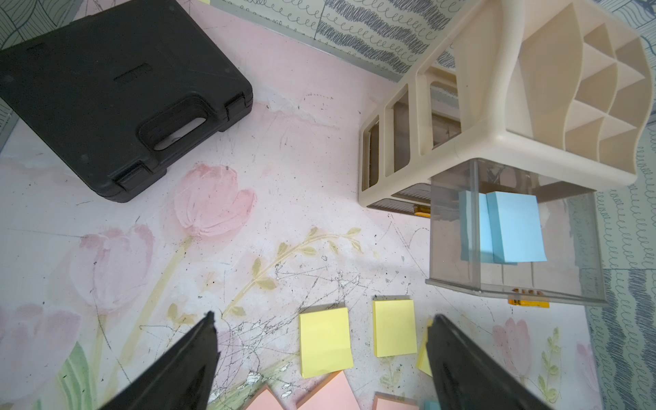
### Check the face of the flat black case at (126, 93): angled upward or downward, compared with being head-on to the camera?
upward

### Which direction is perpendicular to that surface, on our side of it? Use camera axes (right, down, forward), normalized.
(0.34, -0.21, -0.92)

